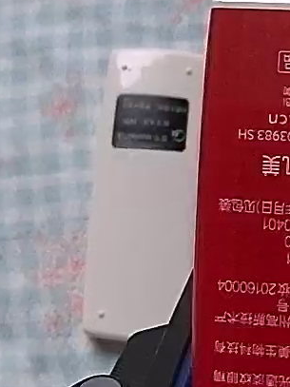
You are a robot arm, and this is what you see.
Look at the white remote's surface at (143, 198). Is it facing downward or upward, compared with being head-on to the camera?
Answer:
Up
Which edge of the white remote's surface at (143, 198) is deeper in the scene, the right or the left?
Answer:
Left
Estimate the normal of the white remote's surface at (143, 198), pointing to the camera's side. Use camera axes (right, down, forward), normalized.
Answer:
[-0.14, -0.20, -0.97]
